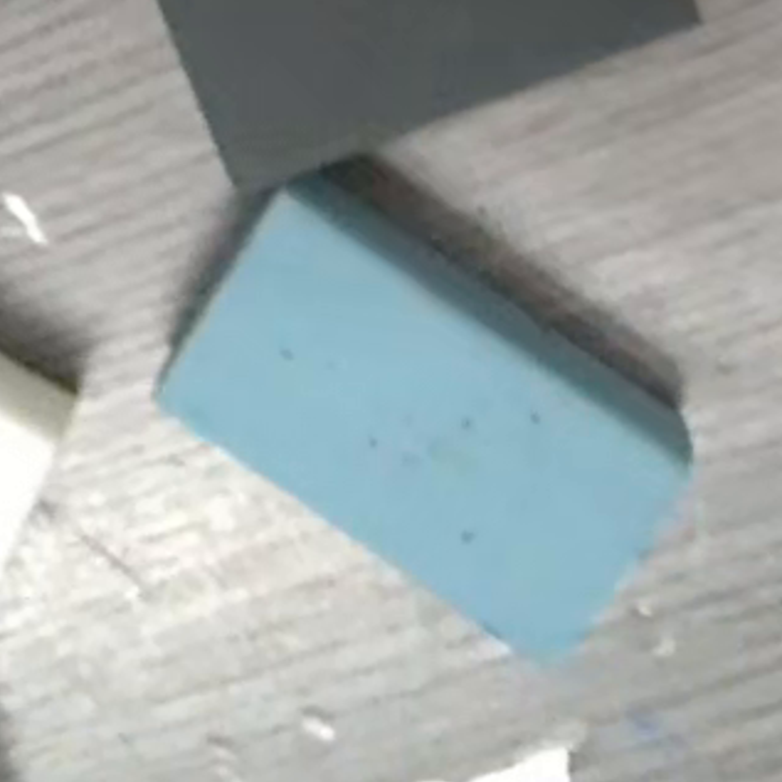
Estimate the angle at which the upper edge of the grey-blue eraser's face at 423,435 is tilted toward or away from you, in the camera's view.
27 degrees toward me
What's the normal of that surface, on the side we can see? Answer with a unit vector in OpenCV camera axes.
x=-0.14, y=0.43, z=-0.89
